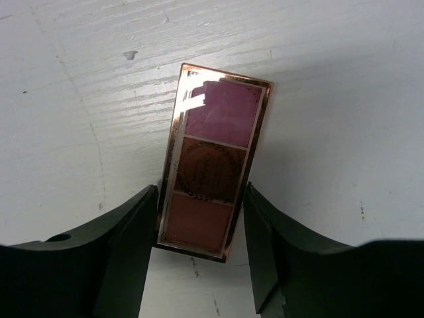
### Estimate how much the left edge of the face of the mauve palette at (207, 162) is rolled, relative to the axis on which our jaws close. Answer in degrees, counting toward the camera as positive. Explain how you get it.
Normal (right, down, forward): x=-0.06, y=0.22, z=-0.97
Line between the fingertips: x=1.00, y=0.01, z=0.00
Result: -3

